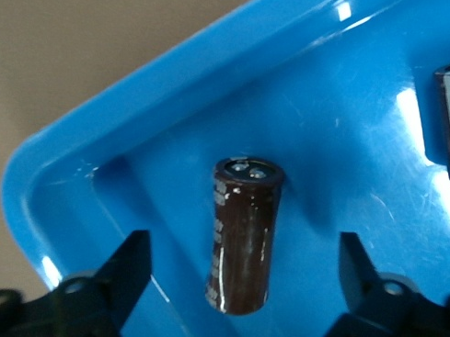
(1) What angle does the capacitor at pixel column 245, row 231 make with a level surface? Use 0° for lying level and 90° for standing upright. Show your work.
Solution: Ends: upper column 251, row 157; lower column 237, row 315
Axis, lower to upper (right, down, forward): (0.06, -0.92, -0.38)
Up: (-0.24, 0.34, -0.91)
Result: 1°
